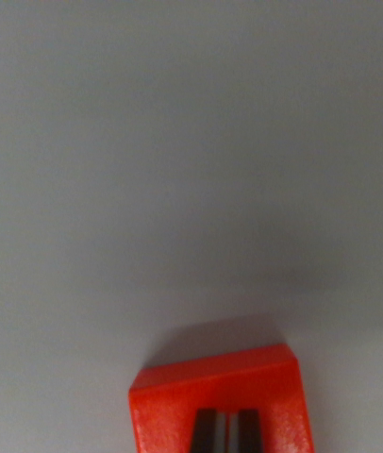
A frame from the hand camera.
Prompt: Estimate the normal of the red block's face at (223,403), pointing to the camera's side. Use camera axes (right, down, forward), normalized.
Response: x=-0.02, y=-0.01, z=-1.00

